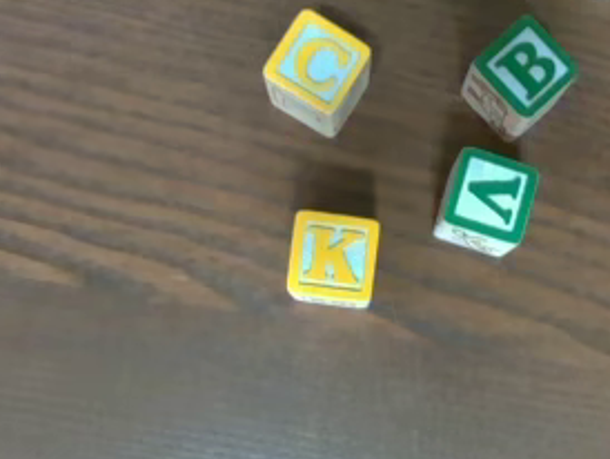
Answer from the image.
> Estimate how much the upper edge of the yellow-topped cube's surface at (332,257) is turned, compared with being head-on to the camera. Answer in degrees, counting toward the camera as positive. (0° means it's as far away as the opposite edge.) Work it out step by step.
Normal (right, down, forward): [-0.07, -0.15, -0.99]
Result: -6
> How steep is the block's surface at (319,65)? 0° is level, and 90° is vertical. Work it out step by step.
Normal (right, down, forward): [-0.07, -0.14, -0.99]
Up: [-0.06, -0.18, -0.98]
Result: 2°
